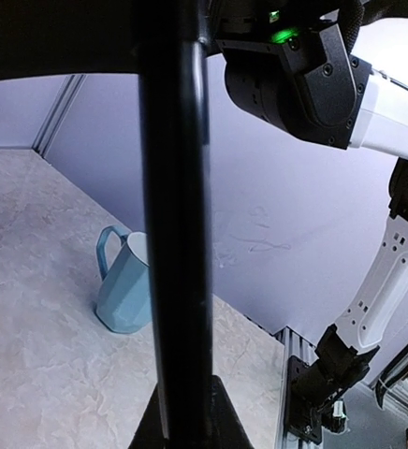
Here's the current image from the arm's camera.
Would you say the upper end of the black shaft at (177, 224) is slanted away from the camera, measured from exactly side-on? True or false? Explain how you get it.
Ends: upper (166, 0); lower (190, 448)
Axis, lower to upper (right, down, forward): x=-0.03, y=-0.98, z=-0.22
Result: False.
